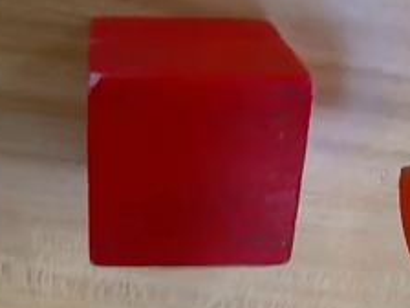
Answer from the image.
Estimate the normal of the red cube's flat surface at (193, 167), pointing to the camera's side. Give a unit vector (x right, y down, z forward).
[0.11, 0.44, -0.89]
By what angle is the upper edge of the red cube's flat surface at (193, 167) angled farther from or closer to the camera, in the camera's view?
28° closer
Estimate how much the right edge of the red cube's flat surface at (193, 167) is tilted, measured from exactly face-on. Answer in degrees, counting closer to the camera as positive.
-6
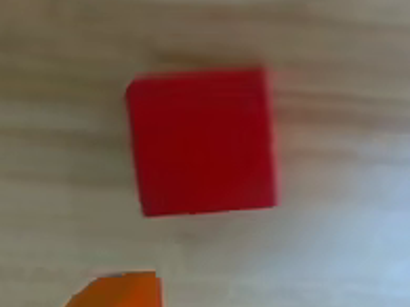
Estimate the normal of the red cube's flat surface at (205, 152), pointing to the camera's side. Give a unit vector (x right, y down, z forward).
[-0.13, 0.20, -0.97]
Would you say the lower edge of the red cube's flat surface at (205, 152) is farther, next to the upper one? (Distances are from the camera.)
yes
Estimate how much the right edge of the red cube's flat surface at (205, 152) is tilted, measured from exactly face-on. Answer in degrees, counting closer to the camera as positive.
7
